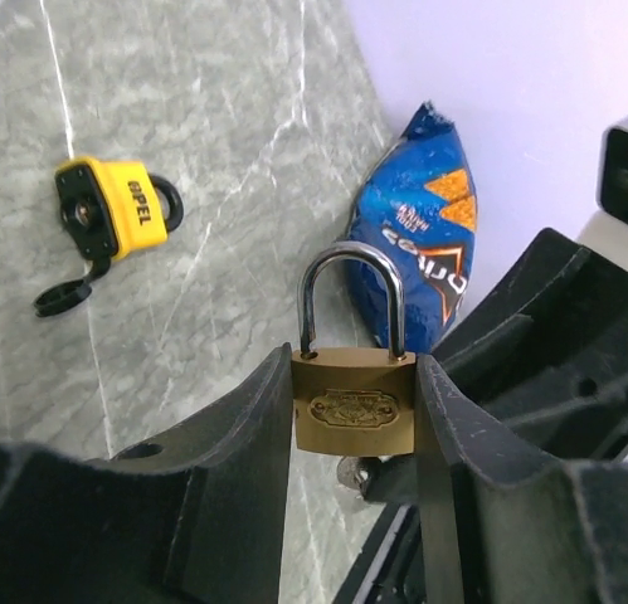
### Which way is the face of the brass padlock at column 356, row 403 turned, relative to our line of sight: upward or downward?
Down

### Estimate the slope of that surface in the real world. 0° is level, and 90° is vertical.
69°

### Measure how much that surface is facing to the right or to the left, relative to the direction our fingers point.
2° left

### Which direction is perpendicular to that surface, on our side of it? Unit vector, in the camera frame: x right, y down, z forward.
(-0.17, 0.32, -0.93)

